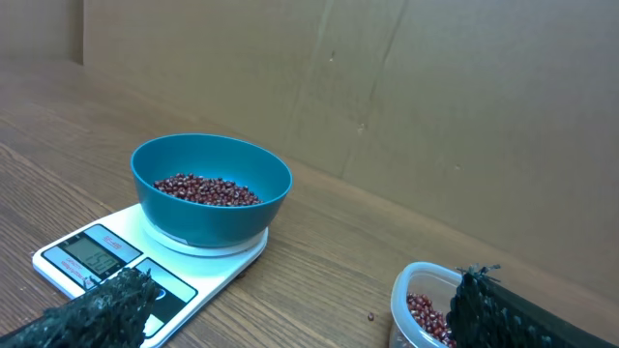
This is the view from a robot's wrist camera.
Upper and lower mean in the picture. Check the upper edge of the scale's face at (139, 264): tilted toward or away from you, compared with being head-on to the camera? Away from me.
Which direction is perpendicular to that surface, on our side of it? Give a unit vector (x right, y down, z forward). [0.21, -0.84, -0.50]
